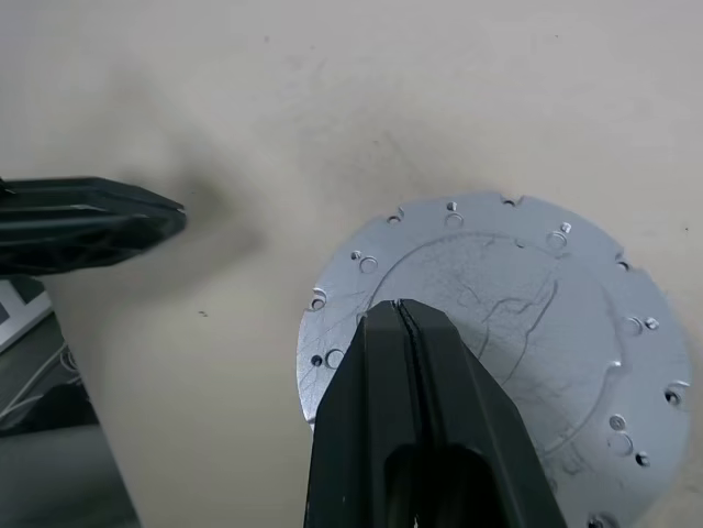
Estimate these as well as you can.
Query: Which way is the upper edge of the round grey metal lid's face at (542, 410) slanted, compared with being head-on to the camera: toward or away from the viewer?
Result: Away
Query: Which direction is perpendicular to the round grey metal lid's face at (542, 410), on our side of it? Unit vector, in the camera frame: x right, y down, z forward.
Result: [-0.20, -0.49, -0.85]
